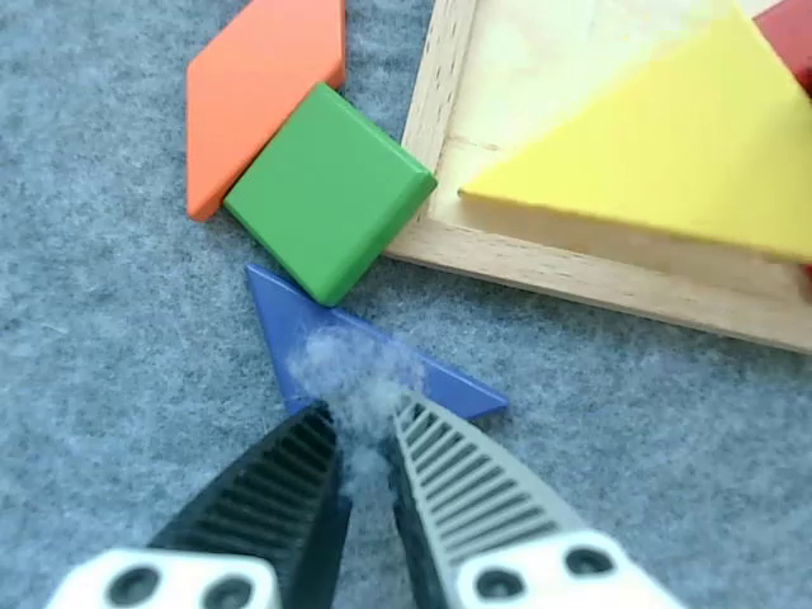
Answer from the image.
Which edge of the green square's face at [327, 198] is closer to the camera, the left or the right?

Right

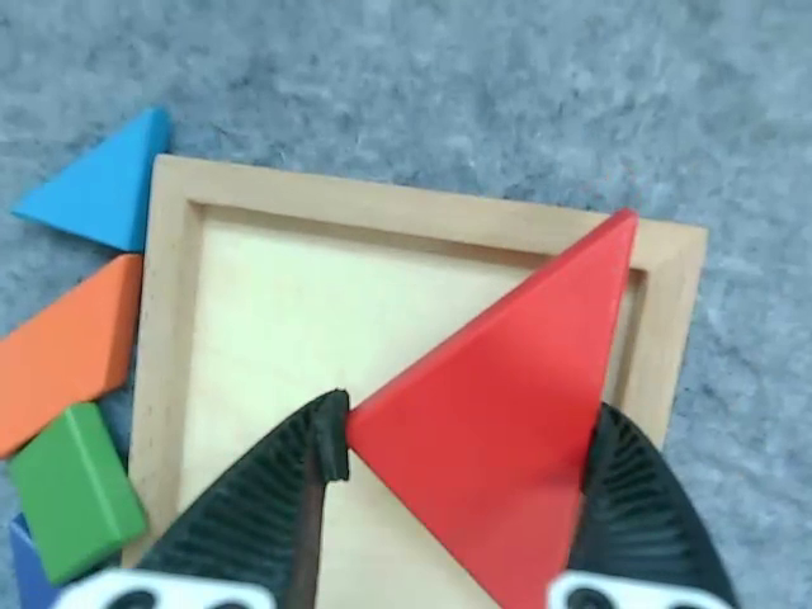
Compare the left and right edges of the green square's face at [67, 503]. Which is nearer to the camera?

Right

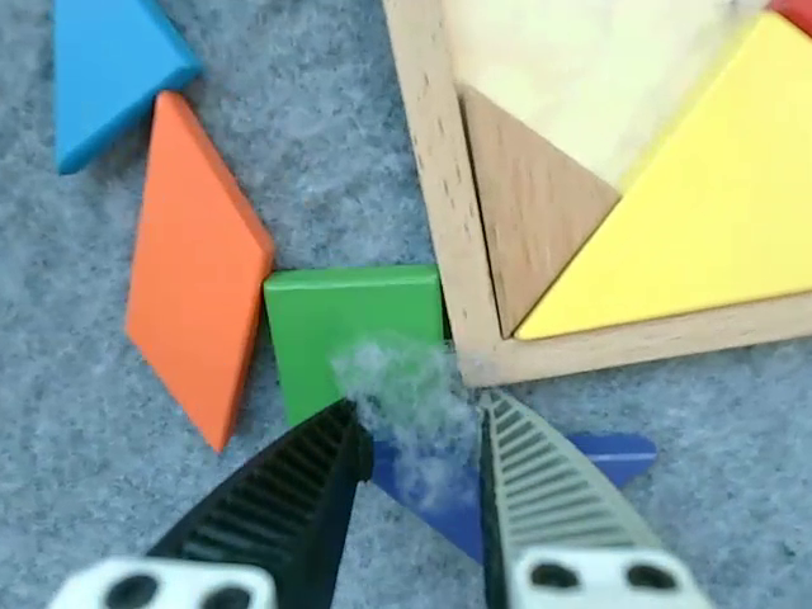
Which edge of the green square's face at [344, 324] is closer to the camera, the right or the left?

Right

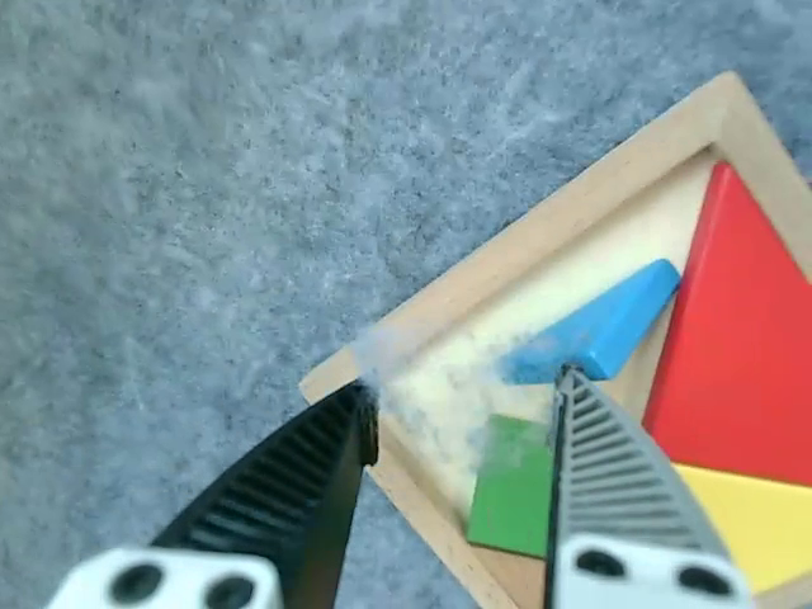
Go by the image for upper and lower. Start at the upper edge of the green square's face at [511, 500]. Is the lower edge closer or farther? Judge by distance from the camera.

Farther

